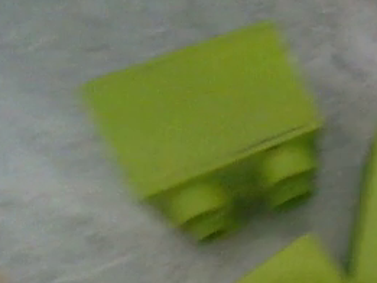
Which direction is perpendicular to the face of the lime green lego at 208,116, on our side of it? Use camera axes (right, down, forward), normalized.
x=-0.17, y=-0.30, z=-0.94
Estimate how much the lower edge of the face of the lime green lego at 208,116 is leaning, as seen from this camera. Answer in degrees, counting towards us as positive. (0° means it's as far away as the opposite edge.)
20
